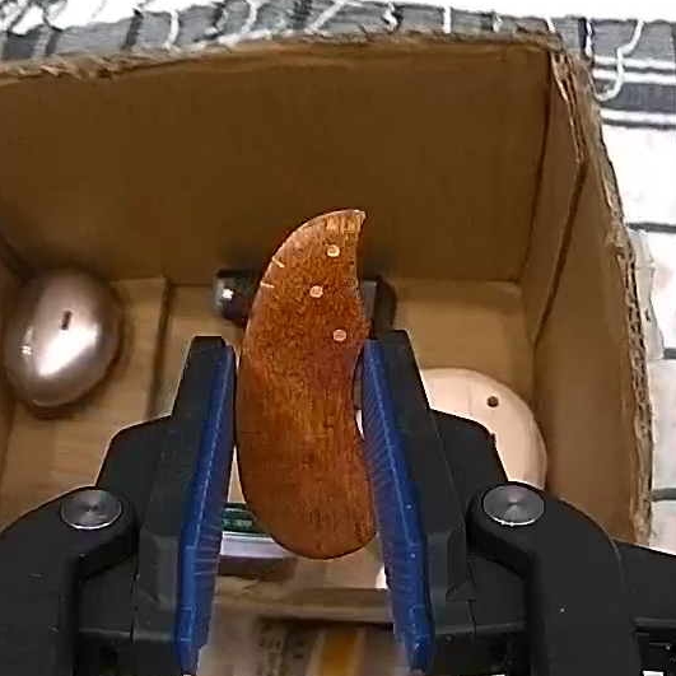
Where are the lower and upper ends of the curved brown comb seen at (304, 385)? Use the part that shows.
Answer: (302, 560) and (306, 208)
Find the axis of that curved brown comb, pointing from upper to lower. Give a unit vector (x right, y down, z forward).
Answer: x=-0.01, y=0.99, z=0.13
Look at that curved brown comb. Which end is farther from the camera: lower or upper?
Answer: lower
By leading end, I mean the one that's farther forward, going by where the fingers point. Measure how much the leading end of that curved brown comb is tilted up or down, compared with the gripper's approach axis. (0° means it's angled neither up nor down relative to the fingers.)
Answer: 69 degrees up
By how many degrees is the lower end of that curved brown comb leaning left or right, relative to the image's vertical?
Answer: 1 degree left
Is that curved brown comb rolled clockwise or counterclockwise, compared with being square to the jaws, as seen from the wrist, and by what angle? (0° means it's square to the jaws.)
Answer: 1 degree clockwise
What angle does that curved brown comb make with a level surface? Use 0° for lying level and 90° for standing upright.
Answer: 29 degrees
